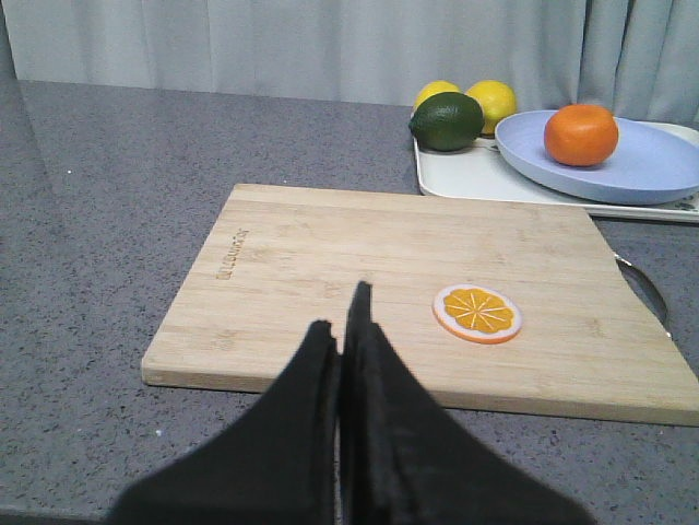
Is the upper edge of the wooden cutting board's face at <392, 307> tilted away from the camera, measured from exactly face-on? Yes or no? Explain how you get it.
Normal (right, down, forward): x=0.05, y=-0.82, z=-0.57
Result: yes
